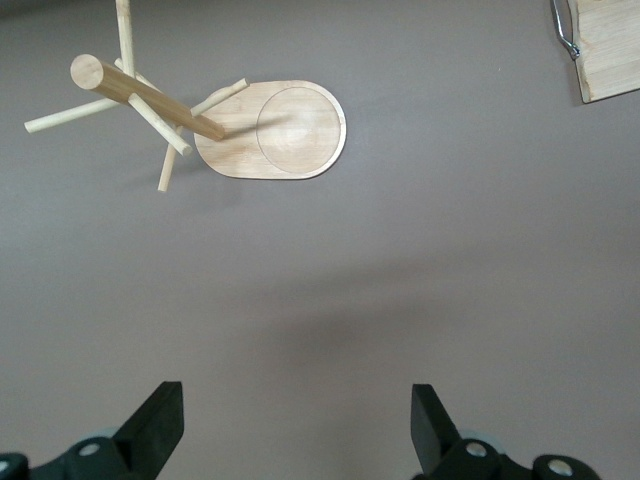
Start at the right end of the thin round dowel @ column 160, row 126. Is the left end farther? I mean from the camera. yes
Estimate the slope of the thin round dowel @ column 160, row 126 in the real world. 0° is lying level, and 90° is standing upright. 18°
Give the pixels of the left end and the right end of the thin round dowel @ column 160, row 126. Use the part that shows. column 130, row 96 and column 189, row 153
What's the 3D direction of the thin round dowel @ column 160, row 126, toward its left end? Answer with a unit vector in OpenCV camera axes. x=-0.70, y=-0.65, z=0.28
